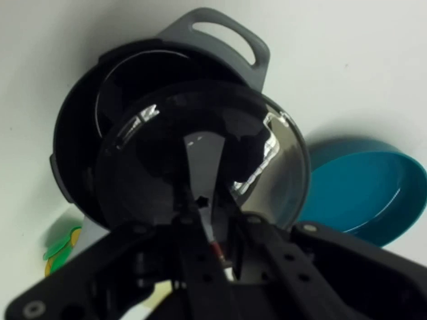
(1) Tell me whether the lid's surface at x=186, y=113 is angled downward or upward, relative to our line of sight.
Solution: Down
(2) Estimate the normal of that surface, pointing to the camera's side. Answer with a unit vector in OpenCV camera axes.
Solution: (0.13, 0.38, -0.92)
